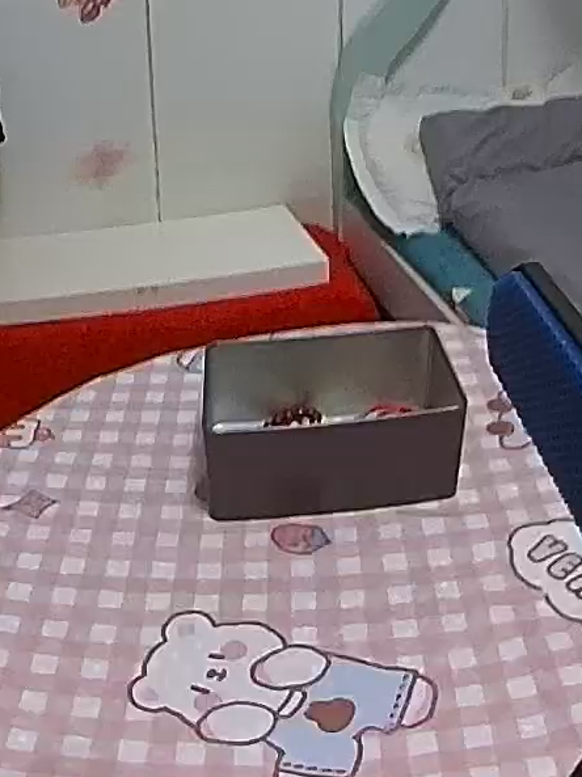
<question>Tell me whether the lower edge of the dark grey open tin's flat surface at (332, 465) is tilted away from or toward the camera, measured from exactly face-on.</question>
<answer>Away</answer>
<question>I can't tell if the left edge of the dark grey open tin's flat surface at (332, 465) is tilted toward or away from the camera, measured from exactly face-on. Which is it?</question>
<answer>Toward</answer>
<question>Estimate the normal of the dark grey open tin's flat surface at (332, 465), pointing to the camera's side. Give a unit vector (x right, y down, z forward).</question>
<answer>x=0.08, y=0.56, z=-0.82</answer>
